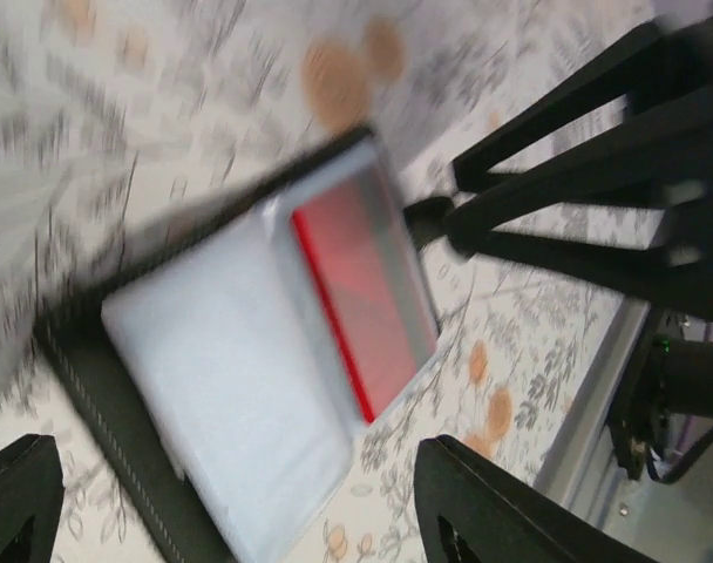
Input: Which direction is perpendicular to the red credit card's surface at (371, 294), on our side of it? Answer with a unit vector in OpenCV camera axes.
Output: [0.79, -0.03, -0.61]
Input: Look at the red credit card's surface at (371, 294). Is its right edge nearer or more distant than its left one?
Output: more distant
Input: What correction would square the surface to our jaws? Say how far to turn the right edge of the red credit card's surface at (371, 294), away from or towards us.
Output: turn it 39° towards us
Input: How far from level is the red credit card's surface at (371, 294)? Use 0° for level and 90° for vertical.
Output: 1°
